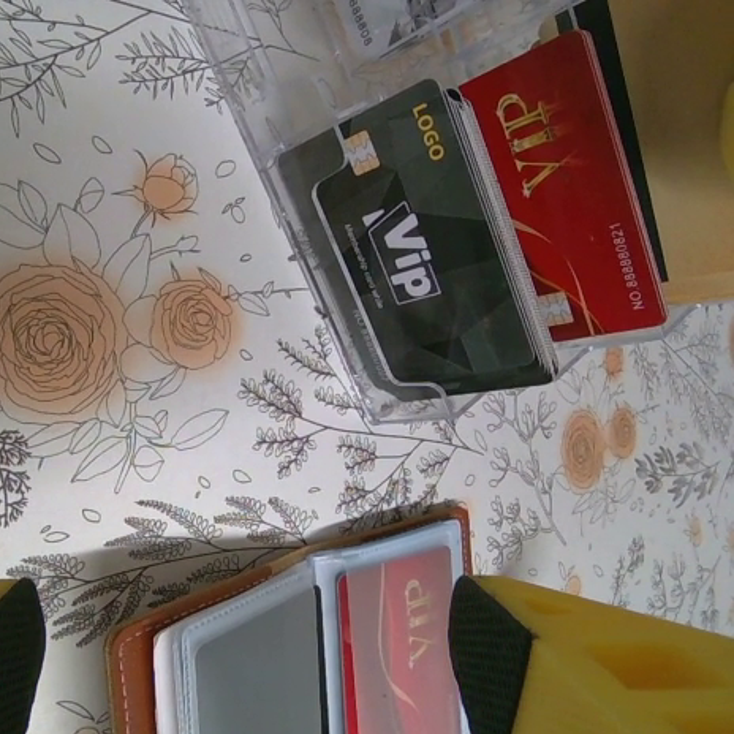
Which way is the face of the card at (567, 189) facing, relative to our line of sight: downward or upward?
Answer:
down
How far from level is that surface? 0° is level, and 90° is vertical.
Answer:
72°
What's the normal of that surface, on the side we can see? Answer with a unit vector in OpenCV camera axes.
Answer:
x=-0.34, y=0.46, z=-0.82
